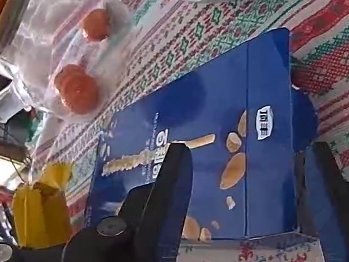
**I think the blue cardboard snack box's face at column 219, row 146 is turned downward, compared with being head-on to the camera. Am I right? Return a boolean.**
False

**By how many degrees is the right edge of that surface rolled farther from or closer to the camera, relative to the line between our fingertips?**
Closer by 41°.

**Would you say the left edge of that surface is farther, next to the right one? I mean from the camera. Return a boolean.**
True

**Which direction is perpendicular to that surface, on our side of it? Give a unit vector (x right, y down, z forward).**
x=-0.77, y=-0.29, z=-0.57

